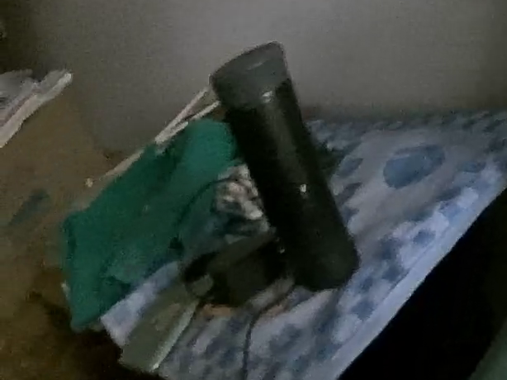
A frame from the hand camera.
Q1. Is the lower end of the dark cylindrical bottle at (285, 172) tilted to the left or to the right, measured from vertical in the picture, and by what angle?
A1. right by 21 degrees

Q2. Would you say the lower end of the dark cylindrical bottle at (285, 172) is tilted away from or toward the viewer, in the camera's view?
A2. away

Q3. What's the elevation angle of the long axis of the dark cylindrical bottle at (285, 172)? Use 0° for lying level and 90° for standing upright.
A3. 90 degrees

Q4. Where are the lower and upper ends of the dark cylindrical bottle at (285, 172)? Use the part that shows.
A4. (335, 288) and (243, 53)

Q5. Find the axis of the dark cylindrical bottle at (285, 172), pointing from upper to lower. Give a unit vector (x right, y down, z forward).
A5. x=0.42, y=0.85, z=0.32

